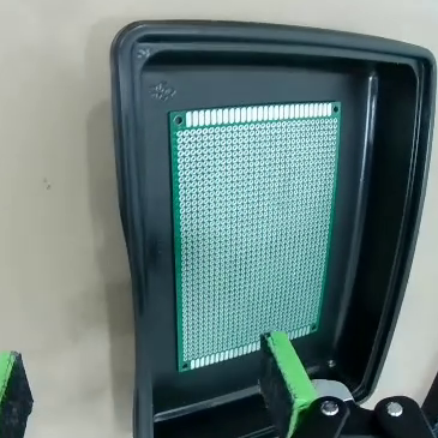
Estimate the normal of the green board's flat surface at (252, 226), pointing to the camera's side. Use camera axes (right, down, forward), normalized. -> x=0.44, y=0.32, z=-0.84
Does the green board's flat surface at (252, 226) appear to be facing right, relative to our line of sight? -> yes
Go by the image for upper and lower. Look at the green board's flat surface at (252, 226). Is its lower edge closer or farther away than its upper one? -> farther away
